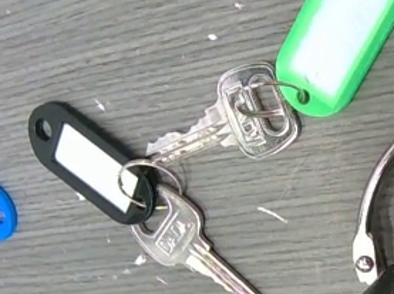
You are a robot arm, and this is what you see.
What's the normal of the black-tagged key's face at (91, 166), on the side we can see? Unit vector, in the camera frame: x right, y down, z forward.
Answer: x=-0.63, y=0.15, z=-0.76
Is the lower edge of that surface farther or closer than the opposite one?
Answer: farther
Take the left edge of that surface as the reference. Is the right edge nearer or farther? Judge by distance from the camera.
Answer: nearer
